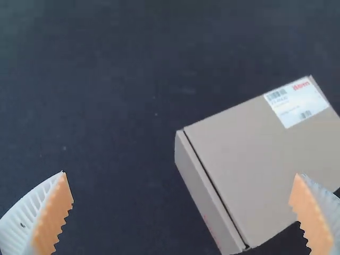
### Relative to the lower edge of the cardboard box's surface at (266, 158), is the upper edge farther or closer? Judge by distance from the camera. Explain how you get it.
Normal (right, down, forward): (0.01, -0.43, -0.90)
Result: Farther.

